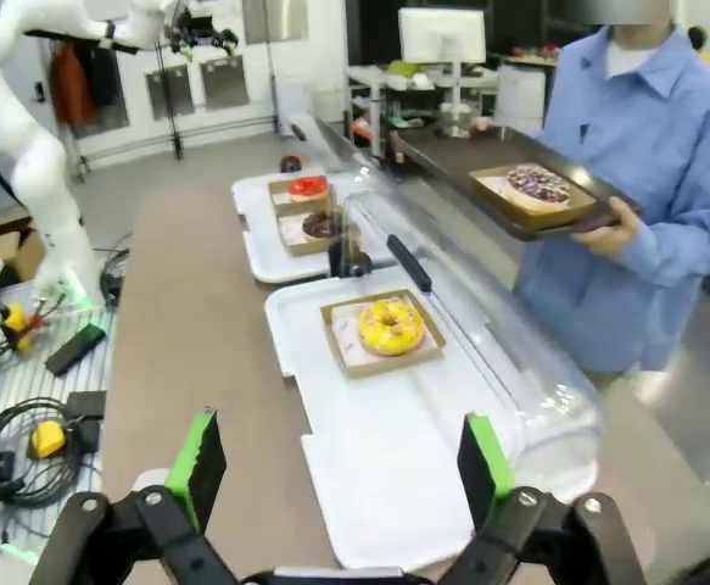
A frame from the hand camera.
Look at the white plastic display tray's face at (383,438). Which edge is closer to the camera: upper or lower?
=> Lower.
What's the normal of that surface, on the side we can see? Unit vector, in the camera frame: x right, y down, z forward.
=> [-0.03, -0.79, -0.61]
